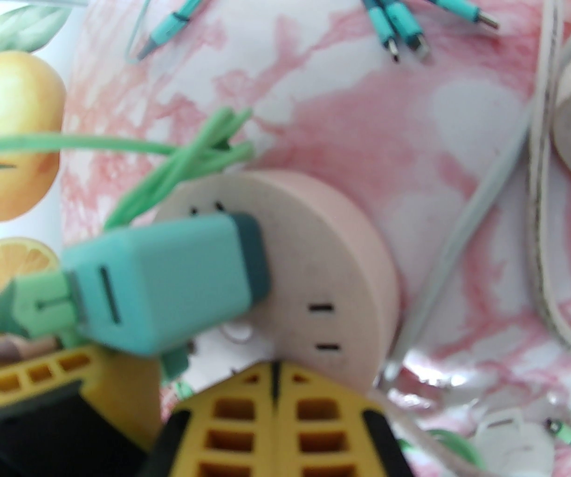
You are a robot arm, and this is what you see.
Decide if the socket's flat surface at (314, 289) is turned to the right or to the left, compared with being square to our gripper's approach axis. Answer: Left.
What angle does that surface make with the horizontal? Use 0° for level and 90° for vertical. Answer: 9 deg.
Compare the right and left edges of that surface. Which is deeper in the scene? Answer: Left.
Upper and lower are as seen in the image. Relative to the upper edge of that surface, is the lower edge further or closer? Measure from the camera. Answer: Further.
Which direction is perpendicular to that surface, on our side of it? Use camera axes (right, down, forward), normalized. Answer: x=-0.46, y=0.20, z=-0.86
